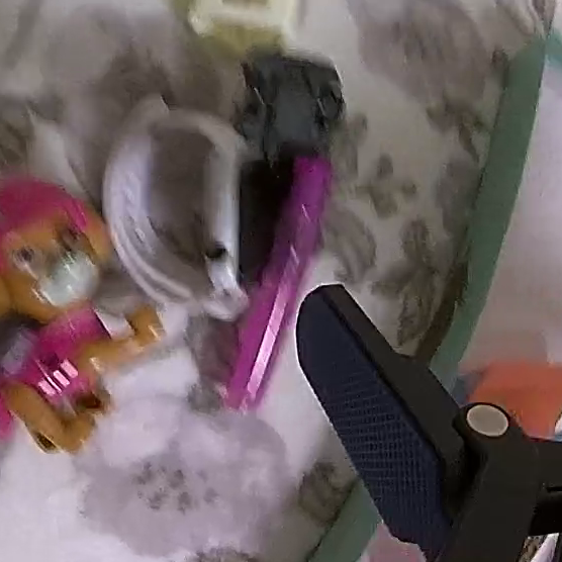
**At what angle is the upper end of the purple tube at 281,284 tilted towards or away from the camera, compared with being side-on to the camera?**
towards the camera by 11°

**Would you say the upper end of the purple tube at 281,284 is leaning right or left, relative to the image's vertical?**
right

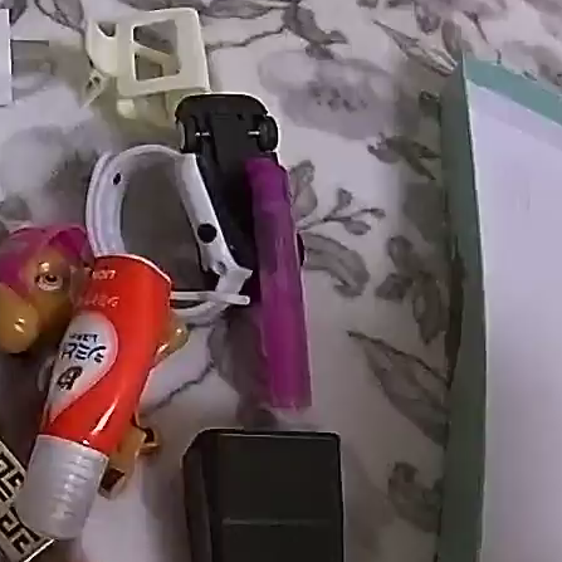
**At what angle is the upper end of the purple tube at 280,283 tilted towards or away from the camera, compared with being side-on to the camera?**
away from the camera by 11°

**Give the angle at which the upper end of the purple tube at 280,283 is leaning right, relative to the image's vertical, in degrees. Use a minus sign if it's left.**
-5

